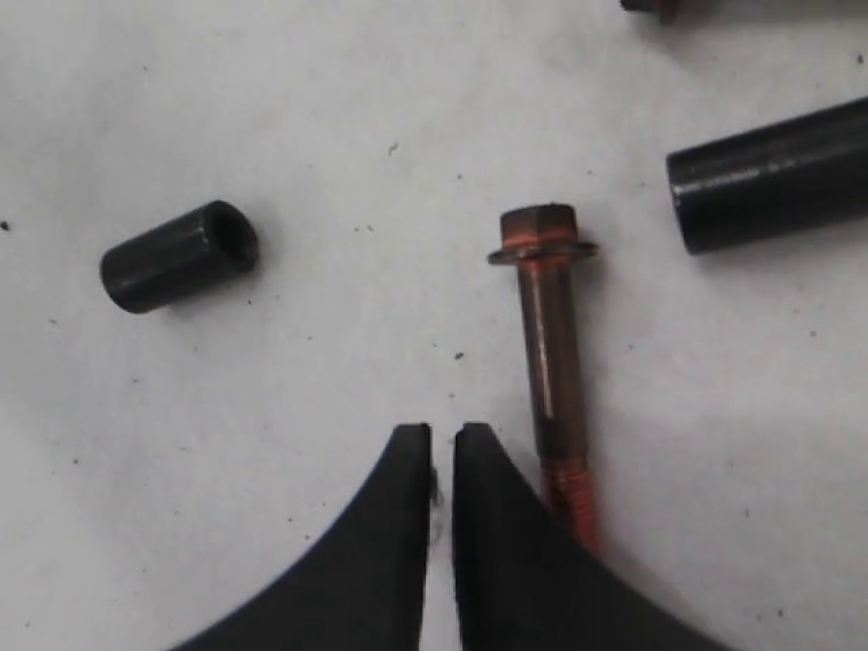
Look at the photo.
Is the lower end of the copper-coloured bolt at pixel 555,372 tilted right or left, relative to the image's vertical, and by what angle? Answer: 6 degrees right
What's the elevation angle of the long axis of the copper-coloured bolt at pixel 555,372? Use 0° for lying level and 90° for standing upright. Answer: 5 degrees
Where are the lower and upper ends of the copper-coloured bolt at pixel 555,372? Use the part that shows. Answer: 574,552 and 538,205
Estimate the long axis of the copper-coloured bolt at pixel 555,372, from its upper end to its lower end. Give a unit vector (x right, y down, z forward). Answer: (0.10, 0.99, 0.06)
